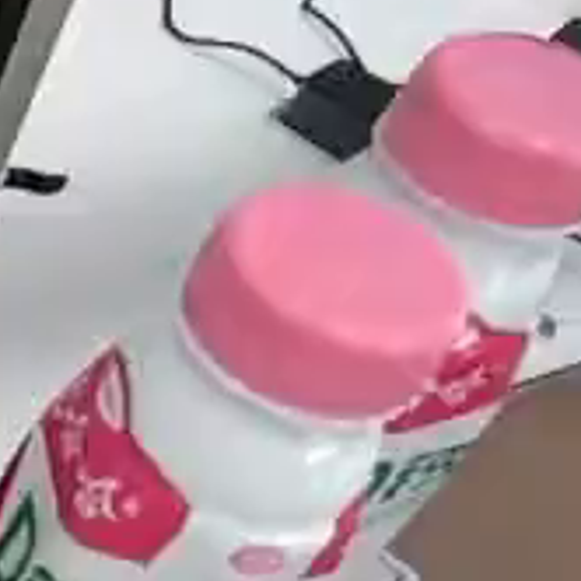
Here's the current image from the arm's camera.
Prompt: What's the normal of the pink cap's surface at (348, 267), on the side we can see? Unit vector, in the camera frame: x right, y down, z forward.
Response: x=0.39, y=-0.67, z=-0.63

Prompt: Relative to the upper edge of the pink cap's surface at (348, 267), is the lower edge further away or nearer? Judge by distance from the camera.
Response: nearer

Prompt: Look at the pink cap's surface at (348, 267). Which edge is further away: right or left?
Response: right

